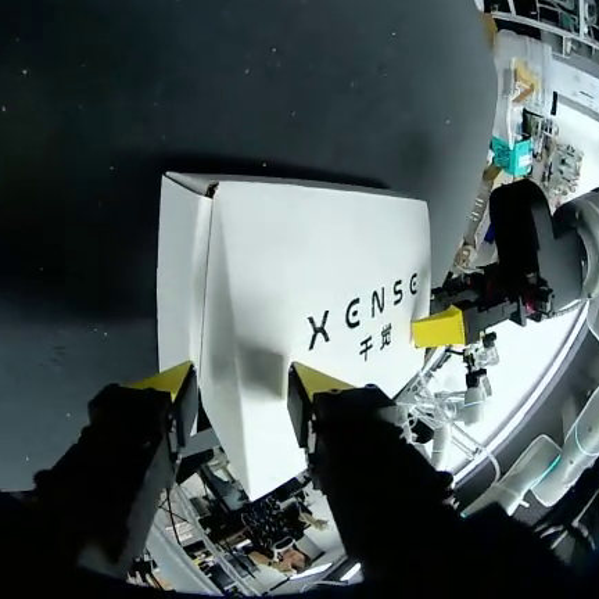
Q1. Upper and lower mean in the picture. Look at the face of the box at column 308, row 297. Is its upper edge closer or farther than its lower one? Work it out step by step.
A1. Normal (right, down, forward): [0.71, 0.21, -0.67]
Result: Closer

